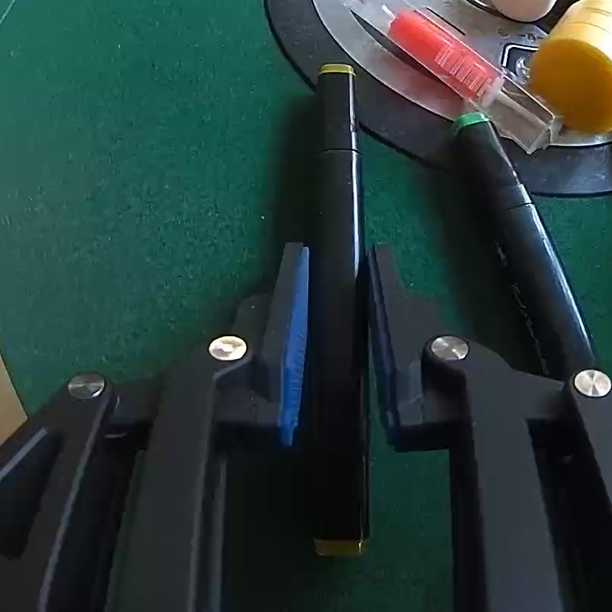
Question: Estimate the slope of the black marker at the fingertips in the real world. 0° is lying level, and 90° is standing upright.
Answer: 2 degrees

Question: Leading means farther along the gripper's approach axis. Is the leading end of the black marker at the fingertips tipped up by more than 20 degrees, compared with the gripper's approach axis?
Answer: yes

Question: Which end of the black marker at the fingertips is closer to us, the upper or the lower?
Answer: lower

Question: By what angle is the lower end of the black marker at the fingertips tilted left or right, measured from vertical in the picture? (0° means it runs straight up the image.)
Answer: 0 degrees

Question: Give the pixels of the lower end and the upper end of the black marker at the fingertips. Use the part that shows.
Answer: (338, 555) and (338, 64)

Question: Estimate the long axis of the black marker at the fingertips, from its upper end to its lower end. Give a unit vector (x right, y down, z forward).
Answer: [-0.03, 0.96, -0.27]

